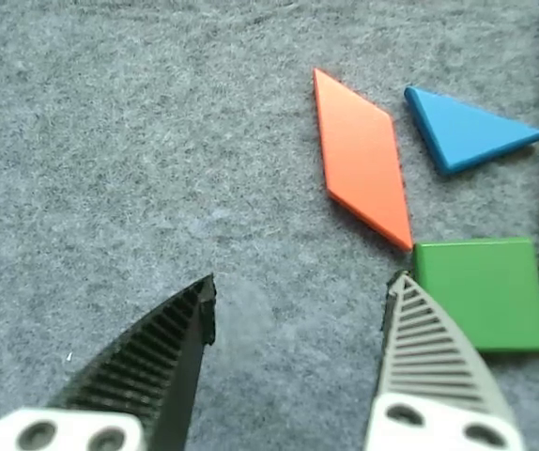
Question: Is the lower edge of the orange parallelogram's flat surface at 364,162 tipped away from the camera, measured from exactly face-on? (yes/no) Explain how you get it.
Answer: Normal (right, down, forward): (-0.10, -0.21, -0.97)
Result: no

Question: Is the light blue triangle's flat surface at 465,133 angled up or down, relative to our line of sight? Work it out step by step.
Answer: Normal (right, down, forward): (-0.11, -0.20, -0.97)
Result: up

